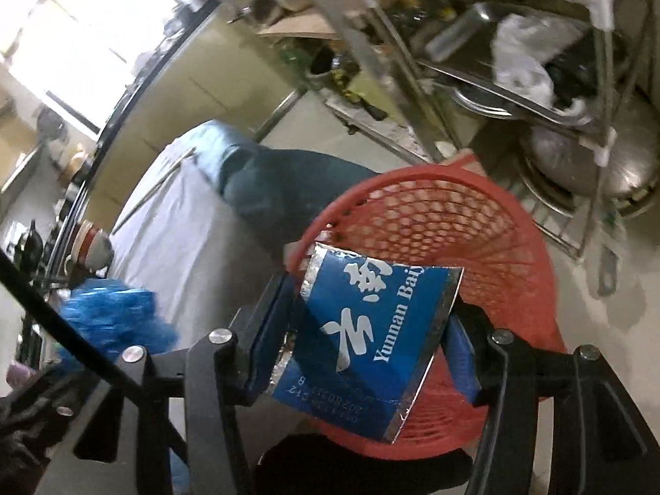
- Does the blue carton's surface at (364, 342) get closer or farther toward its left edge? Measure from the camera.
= farther
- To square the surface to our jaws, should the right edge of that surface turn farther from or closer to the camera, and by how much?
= turn it 17 degrees farther from the camera
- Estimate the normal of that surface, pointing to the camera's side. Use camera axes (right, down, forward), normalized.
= [-0.36, -0.24, -0.90]
